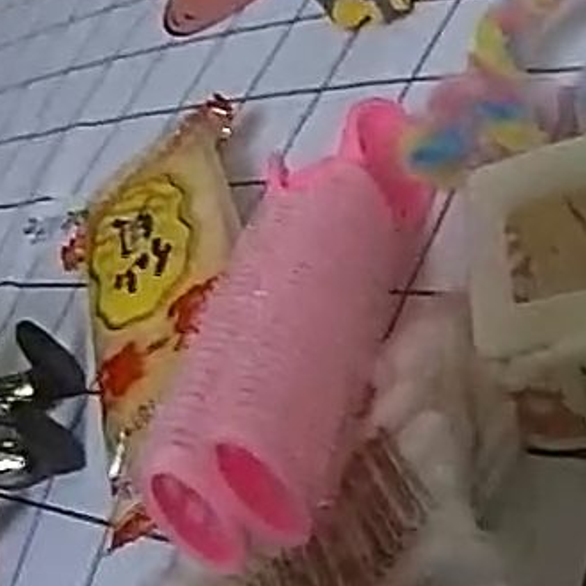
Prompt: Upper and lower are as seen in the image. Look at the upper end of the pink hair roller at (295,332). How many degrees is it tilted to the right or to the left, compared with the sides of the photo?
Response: To the right by 22 deg

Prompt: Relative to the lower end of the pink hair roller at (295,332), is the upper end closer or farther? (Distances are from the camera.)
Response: Farther

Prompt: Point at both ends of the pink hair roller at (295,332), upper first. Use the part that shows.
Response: (398,104) and (210,566)

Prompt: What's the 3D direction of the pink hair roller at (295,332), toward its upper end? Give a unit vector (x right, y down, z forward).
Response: x=0.24, y=-0.54, z=0.81

